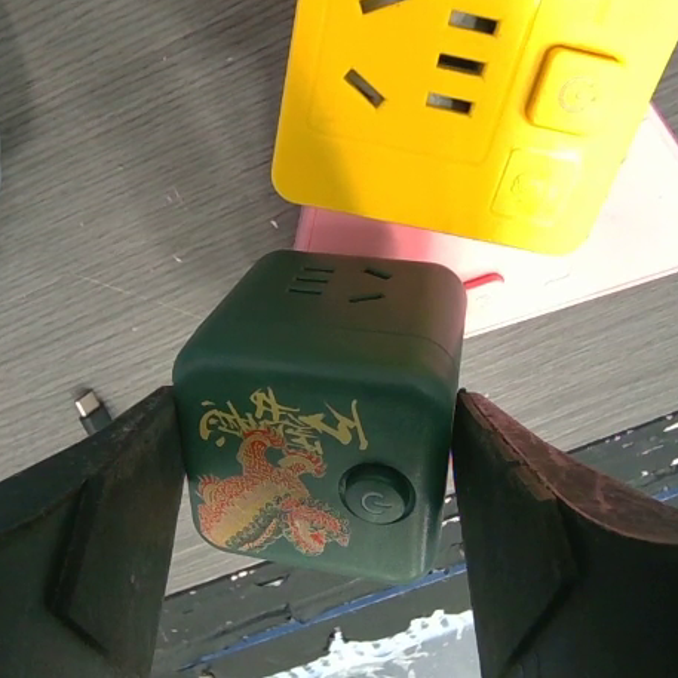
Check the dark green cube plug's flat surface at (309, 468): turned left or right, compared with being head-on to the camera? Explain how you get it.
Normal (right, down, forward): (-0.21, 0.45, -0.87)
Result: Left.
